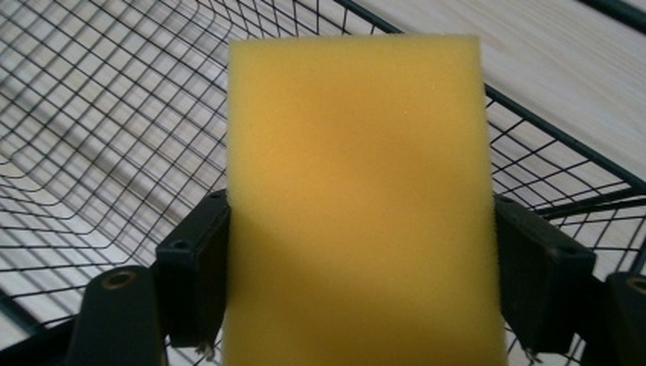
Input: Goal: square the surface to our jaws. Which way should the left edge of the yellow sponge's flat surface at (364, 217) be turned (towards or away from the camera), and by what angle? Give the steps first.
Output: Normal (right, down, forward): [0.01, -0.08, -1.00]
Line between the fingertips: [1.00, 0.01, 0.01]
Result: 0°
